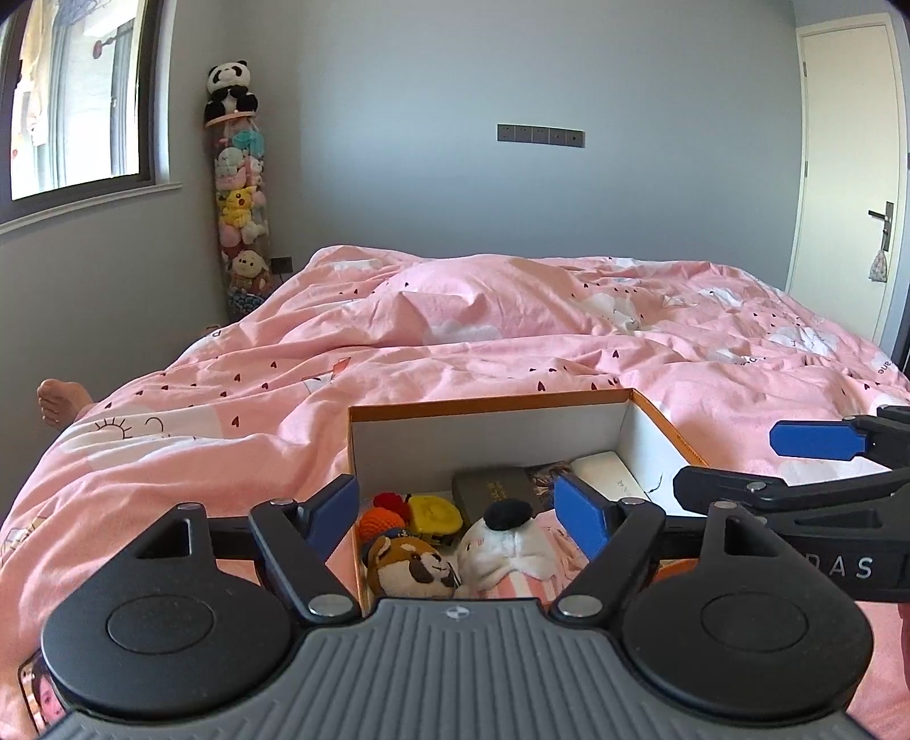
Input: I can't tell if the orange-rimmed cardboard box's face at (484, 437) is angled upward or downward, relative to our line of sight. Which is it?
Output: Down.
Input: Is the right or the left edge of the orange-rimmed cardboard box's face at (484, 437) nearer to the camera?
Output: Left.
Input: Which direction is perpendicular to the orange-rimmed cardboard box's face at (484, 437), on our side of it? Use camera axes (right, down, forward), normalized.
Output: x=0.22, y=0.47, z=-0.86
